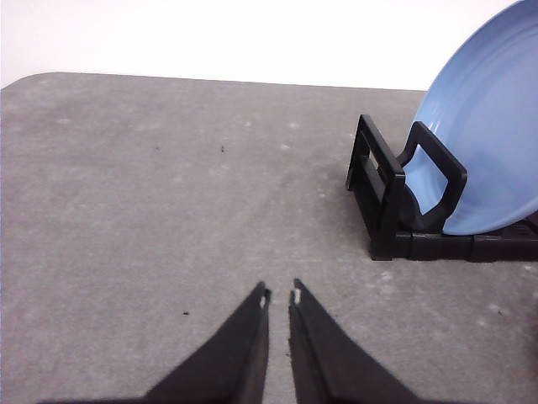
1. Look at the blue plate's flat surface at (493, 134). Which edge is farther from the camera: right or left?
left
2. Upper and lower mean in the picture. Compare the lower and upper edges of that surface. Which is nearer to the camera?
lower
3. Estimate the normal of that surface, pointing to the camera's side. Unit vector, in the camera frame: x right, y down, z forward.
x=-0.92, y=-0.32, z=-0.22
